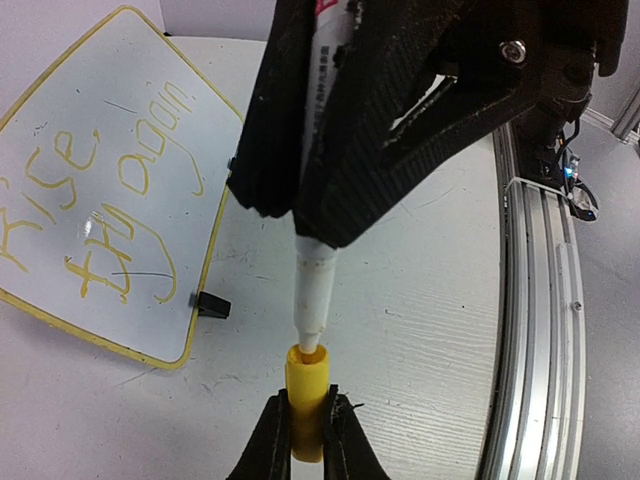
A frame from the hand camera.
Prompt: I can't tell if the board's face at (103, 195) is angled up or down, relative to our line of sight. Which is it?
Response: Up

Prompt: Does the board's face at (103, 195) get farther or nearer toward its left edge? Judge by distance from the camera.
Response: Nearer

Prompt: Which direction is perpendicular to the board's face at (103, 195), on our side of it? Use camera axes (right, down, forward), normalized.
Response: (0.87, -0.24, -0.42)

